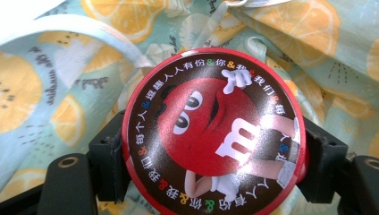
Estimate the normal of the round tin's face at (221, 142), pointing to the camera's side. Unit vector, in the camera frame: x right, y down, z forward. x=-0.05, y=-0.27, z=-0.96
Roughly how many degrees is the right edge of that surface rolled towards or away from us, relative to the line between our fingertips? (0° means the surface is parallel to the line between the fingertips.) 3 degrees towards.
